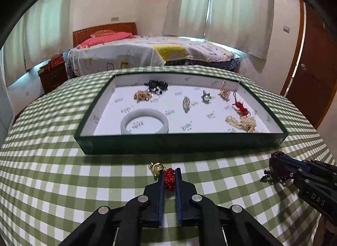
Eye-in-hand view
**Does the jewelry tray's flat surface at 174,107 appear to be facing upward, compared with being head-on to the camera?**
yes

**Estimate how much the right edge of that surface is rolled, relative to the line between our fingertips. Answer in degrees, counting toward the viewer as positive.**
-3

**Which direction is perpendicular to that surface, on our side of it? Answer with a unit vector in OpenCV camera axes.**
[0.06, -0.76, -0.64]

